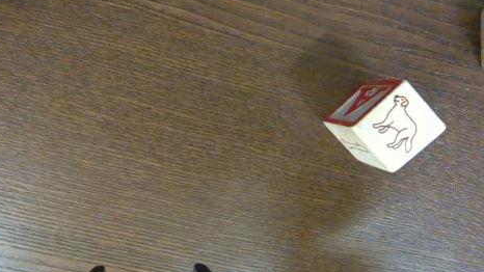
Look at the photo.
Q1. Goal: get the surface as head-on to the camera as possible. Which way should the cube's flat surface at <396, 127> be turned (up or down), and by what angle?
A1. Turn it 10 degrees up.

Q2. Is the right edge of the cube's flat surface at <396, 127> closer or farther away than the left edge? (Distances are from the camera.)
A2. Farther away.

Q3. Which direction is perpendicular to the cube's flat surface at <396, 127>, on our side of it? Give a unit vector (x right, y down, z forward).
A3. x=0.20, y=0.16, z=-0.97

